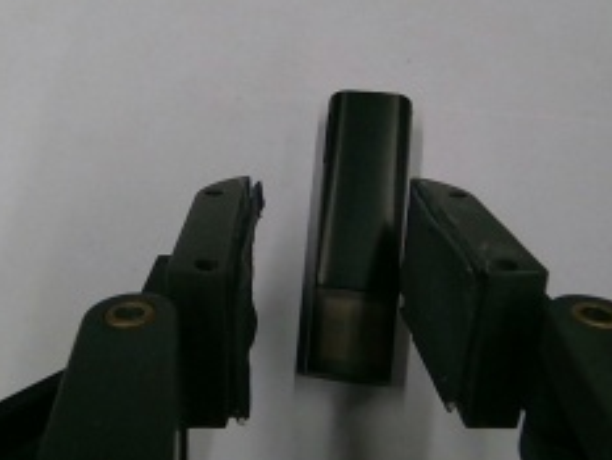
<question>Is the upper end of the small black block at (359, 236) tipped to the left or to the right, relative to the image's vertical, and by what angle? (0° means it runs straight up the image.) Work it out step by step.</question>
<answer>Ends: upper (375, 92); lower (343, 381)
Result: 6° right.</answer>
